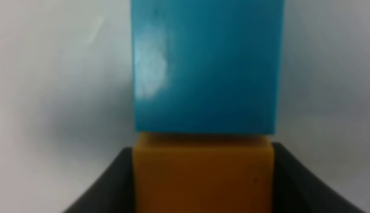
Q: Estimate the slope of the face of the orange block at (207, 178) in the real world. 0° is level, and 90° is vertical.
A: 2°
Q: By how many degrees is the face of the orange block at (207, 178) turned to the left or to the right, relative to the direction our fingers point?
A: to the left by 2°
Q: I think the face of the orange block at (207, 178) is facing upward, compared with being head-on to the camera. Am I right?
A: no
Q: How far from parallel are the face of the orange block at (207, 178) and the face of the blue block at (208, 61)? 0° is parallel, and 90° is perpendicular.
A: 1°
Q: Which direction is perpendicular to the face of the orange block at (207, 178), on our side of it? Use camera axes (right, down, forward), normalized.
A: x=-0.03, y=0.24, z=-0.97
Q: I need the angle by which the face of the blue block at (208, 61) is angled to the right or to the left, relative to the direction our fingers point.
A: to the left by 3°
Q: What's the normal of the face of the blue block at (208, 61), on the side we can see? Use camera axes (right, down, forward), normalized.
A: x=-0.05, y=0.25, z=-0.97
